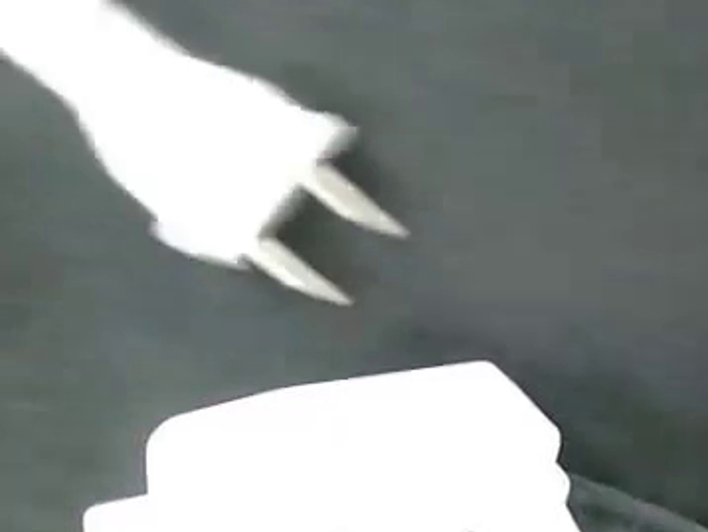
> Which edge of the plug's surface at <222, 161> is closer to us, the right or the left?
Right
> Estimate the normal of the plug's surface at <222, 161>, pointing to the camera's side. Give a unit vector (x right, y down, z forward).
[-0.17, 0.13, -0.98]
